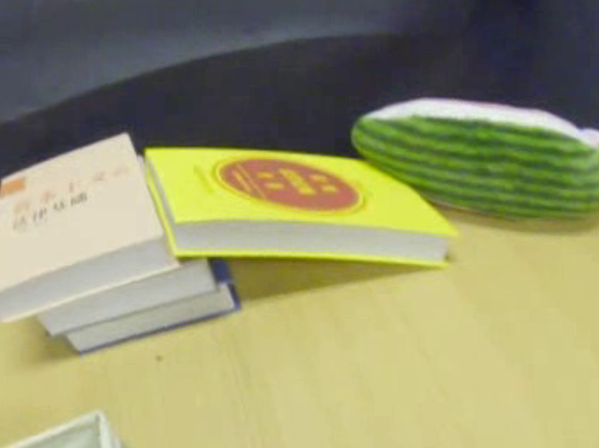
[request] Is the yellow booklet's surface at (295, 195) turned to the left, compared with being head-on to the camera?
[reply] no
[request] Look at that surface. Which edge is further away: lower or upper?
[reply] upper
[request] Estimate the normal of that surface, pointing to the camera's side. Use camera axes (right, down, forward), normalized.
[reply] (0.17, -0.87, -0.47)
